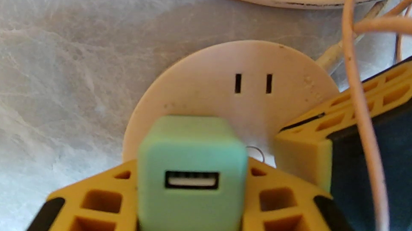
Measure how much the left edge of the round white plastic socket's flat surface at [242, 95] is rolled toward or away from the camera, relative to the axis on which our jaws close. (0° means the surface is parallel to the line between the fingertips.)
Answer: Away from the camera by 2 deg
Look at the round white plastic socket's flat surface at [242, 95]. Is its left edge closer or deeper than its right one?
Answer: Closer
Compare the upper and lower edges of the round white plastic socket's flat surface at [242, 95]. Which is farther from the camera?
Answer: The lower edge
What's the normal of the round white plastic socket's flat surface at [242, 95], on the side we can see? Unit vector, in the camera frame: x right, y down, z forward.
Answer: (0.09, 0.21, -0.97)
